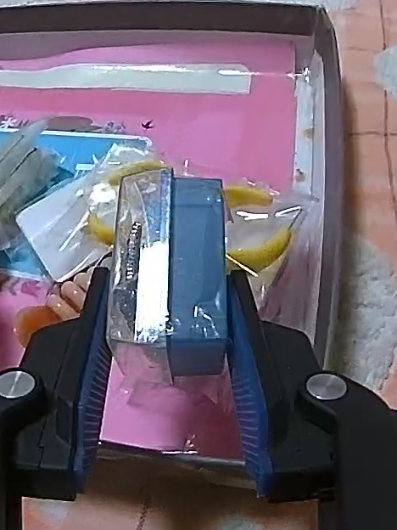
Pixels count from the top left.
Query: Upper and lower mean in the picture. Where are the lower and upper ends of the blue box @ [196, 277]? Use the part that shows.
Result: [196, 376] and [194, 177]
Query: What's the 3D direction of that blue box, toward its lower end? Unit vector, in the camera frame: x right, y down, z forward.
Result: [0.01, 0.91, -0.42]
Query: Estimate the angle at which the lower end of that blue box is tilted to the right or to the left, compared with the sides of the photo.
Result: right by 1°
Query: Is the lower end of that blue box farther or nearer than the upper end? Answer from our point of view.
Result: nearer
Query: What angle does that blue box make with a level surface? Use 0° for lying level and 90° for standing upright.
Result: 10°
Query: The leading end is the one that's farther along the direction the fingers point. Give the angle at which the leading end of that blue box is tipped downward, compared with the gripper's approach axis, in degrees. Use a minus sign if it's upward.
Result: -38
